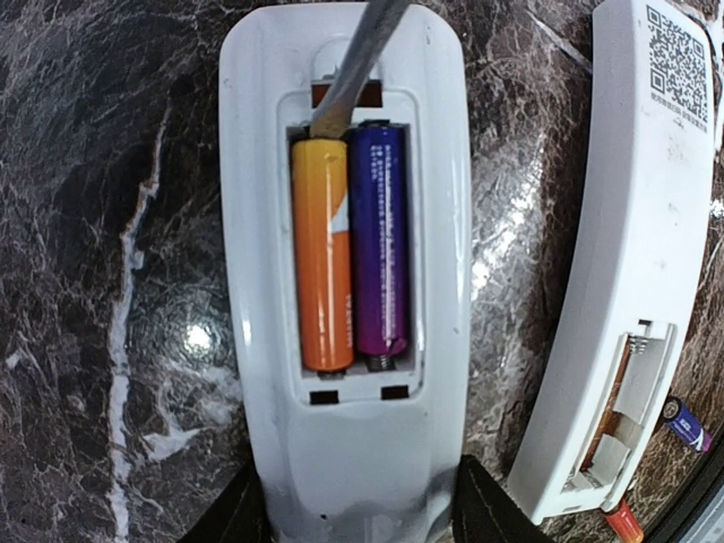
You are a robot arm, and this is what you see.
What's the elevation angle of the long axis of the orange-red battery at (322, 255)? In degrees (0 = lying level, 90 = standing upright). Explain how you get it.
Ends: upper (319, 139); lower (327, 372)
Axis, lower to upper (right, down, forward): [-0.02, -0.99, -0.16]
Up: [0.11, 0.15, -0.98]
Result: 0°
